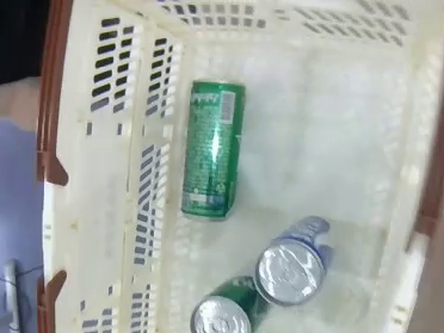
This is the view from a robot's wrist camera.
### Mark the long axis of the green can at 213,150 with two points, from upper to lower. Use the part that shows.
218,81 and 209,218

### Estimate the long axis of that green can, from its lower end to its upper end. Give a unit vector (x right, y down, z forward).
(0.07, -0.99, -0.09)

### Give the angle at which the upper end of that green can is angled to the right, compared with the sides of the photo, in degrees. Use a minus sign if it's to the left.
4

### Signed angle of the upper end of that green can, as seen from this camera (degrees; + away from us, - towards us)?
-3

